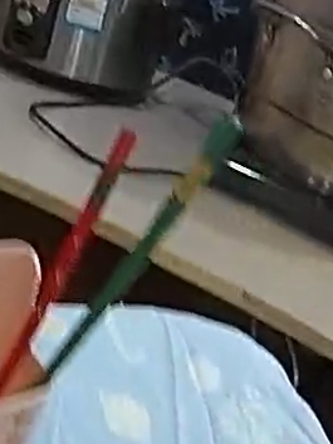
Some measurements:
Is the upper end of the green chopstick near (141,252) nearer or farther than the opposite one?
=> Nearer.
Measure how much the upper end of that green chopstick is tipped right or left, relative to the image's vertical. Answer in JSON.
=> {"direction": "right", "degrees": 37}
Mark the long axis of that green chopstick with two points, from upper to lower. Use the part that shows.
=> (237,118) and (39,383)
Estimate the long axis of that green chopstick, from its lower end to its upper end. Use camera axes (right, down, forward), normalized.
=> [0.59, -0.77, -0.25]
